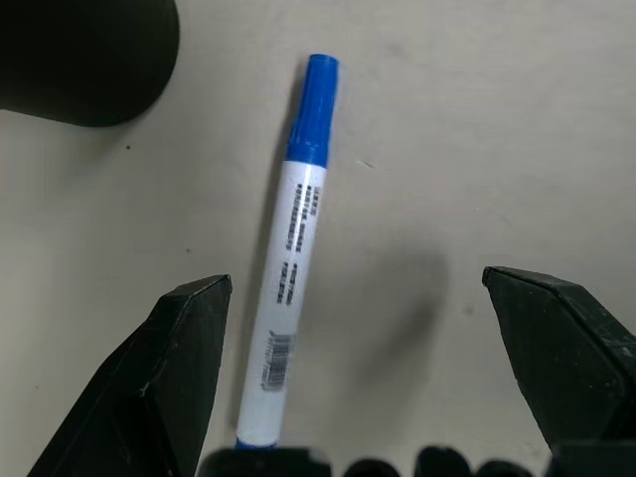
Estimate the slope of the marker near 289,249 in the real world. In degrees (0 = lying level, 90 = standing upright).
3°
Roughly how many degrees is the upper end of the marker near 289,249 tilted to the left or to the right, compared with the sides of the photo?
11° right
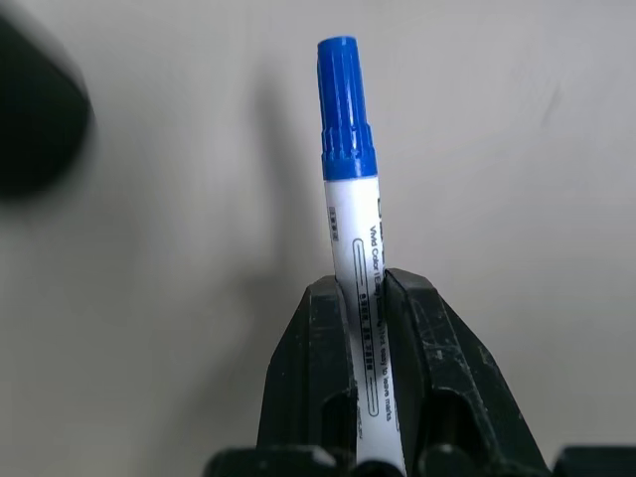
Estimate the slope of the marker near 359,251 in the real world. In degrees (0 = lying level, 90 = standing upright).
10°
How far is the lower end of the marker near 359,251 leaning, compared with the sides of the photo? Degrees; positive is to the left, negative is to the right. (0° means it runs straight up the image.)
-6
